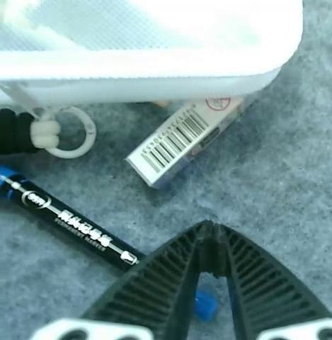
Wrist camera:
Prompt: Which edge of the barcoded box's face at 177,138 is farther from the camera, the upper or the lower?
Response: Upper.

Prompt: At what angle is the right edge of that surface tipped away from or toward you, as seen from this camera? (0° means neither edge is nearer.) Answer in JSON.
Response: {"direction": "toward", "degrees": 11}

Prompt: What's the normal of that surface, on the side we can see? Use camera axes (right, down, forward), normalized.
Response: [-0.23, -0.14, -0.96]

